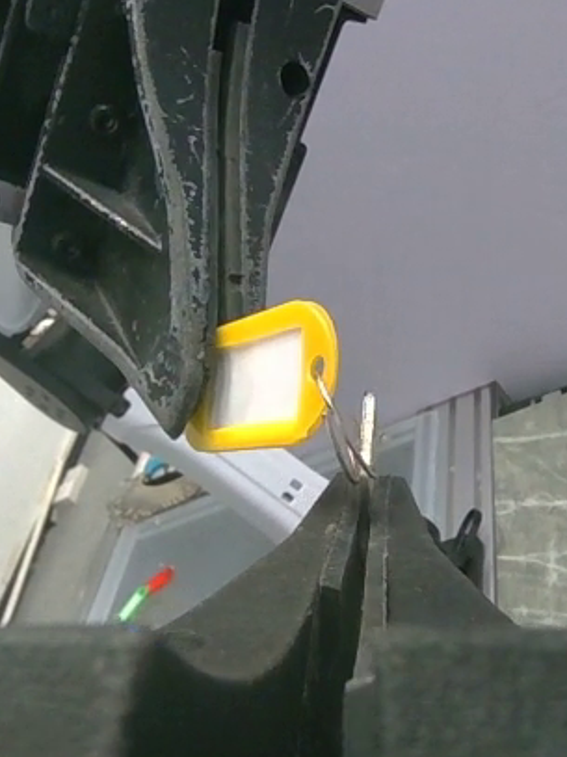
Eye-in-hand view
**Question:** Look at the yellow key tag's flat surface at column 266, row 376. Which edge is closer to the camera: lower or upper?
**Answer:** lower

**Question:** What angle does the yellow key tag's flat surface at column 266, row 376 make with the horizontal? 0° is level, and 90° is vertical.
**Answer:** 35 degrees

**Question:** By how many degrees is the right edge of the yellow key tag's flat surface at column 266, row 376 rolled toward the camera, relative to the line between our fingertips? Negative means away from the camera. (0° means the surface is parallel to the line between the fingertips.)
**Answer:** 46

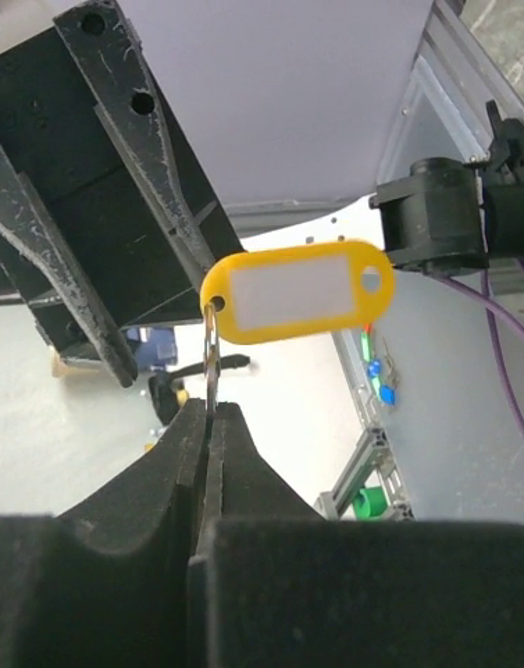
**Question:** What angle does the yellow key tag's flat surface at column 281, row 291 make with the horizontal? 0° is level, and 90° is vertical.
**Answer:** 81 degrees

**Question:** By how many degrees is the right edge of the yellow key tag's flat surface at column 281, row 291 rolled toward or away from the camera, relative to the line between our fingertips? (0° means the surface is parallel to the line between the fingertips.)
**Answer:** 2 degrees away

